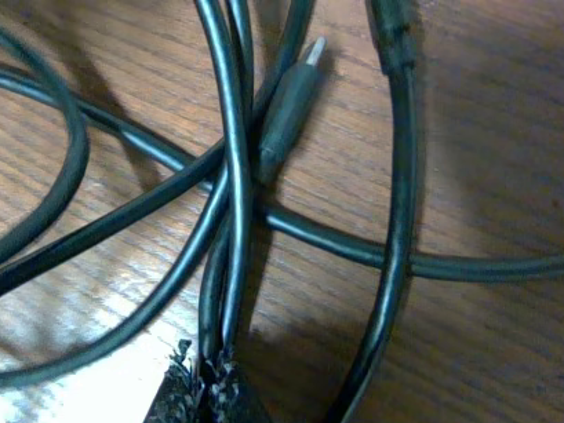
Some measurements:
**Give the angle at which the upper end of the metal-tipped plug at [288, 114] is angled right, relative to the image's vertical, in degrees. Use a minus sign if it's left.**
21

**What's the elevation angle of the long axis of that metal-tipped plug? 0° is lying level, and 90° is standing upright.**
2°

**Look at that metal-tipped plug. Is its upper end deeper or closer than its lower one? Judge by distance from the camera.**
deeper

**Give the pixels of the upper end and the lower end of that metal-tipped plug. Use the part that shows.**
[319, 36] and [261, 184]

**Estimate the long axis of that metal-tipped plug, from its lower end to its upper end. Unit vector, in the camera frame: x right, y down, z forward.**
x=0.34, y=-0.92, z=0.21

